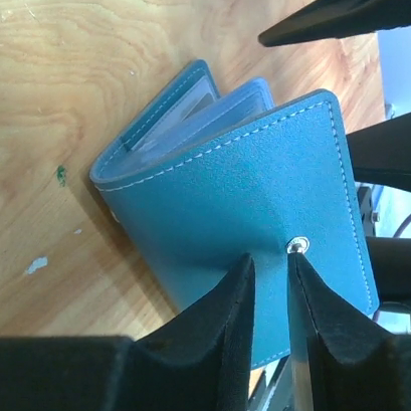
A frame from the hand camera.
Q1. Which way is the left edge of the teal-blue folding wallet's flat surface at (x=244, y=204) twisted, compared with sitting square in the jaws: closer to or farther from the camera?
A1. Closer to the camera.

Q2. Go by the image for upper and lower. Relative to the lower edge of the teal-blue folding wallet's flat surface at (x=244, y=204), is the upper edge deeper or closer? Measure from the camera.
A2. Closer.

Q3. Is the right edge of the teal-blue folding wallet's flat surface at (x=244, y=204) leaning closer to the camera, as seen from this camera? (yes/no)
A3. No.

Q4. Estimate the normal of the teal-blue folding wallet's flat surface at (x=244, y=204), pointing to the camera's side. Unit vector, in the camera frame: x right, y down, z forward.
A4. x=0.14, y=0.50, z=-0.85

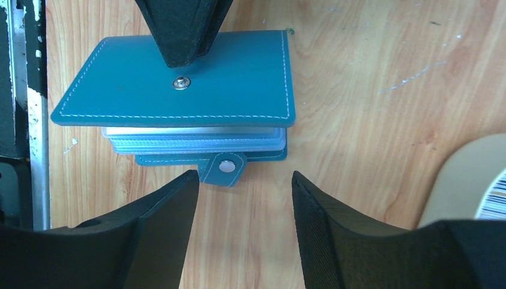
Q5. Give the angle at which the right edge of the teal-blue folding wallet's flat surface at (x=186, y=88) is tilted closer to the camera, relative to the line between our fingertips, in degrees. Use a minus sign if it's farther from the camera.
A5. -1

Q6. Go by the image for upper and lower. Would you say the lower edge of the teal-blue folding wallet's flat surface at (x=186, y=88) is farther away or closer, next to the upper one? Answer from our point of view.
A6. Closer.

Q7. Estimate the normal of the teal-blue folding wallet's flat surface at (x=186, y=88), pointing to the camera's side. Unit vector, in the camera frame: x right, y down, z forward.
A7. x=0.01, y=-0.59, z=-0.80

